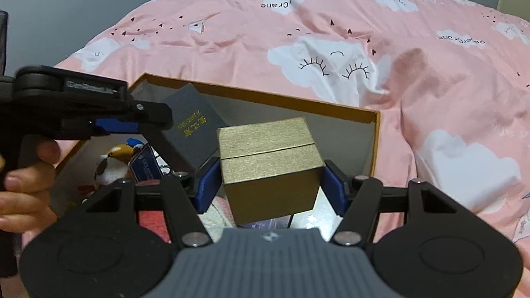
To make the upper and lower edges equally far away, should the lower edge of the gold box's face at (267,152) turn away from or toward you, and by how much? turn it away from me by 37°
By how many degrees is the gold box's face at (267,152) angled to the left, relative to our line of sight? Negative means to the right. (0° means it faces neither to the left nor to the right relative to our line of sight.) 3
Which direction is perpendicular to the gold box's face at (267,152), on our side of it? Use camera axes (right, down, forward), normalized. x=-0.05, y=-0.61, z=-0.79
